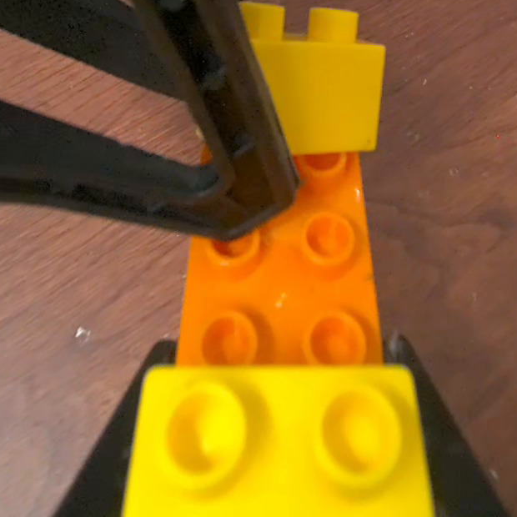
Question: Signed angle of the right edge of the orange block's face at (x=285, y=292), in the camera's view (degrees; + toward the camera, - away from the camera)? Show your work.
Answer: Normal (right, down, forward): x=-0.04, y=-0.43, z=-0.90
Result: 0

